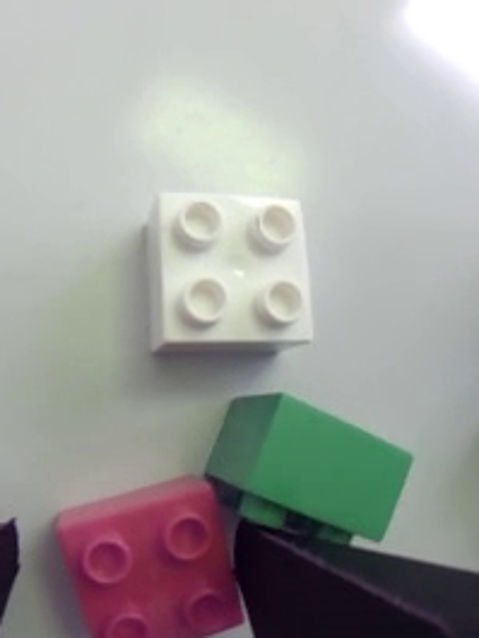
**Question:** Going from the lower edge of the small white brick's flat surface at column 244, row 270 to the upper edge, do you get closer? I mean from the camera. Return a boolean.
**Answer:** False

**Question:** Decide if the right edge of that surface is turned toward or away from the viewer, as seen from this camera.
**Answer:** Away

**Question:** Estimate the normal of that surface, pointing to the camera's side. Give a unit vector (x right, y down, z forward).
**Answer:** [0.28, -0.15, -0.95]

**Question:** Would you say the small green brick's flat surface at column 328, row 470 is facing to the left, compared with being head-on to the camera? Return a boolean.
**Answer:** False

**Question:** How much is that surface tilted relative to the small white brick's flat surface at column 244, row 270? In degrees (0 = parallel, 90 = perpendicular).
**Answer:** 2 degrees

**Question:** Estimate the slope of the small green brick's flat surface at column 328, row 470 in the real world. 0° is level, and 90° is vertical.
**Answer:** 2 degrees

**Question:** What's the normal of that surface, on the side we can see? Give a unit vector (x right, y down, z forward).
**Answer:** [0.27, -0.19, -0.94]

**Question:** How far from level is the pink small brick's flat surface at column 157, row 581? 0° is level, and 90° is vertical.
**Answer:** 4 degrees

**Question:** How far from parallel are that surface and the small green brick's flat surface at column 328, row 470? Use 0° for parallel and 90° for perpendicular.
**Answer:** 2 degrees

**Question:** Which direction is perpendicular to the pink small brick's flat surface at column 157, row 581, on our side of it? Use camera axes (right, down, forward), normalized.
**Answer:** [0.26, -0.22, -0.94]

